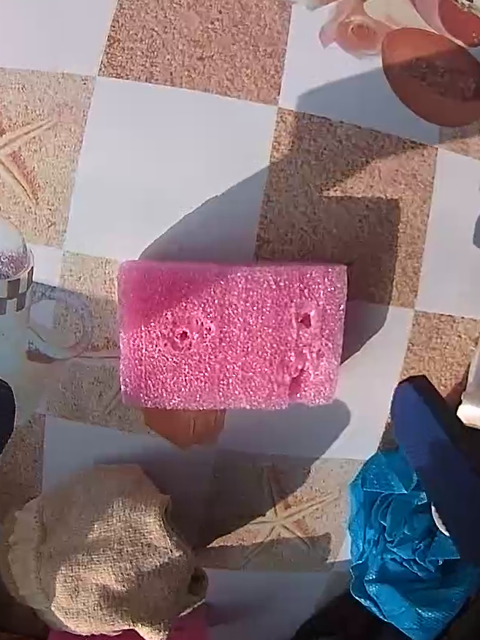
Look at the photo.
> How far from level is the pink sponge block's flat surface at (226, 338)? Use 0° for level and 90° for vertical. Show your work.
Normal (right, down, forward): [0.08, 0.23, -0.97]
Up: [0.11, 0.19, -0.98]
Result: 3°.
